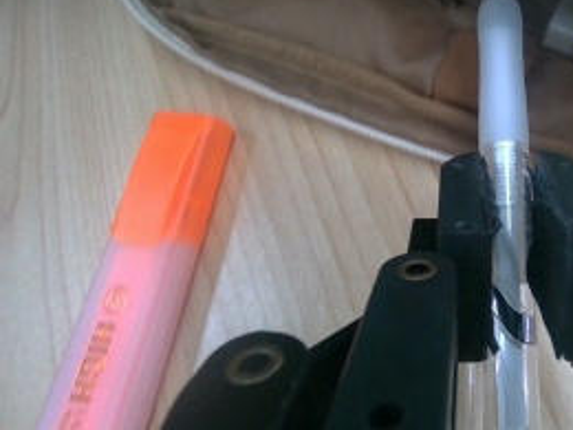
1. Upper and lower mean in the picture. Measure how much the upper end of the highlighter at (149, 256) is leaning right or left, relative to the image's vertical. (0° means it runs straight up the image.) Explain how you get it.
Ends: upper (190, 110); lower (100, 429)
Result: 16° right.
